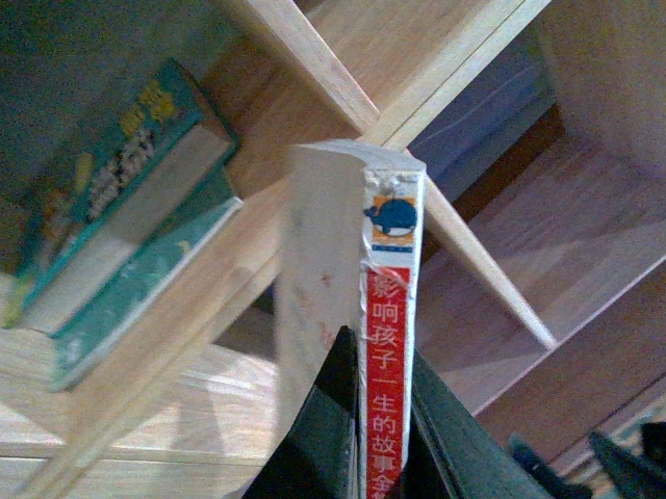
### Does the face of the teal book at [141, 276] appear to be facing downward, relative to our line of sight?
Nope

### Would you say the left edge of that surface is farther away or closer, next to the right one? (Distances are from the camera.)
Farther away

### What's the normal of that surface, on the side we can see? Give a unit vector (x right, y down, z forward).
[-0.55, -0.43, -0.72]

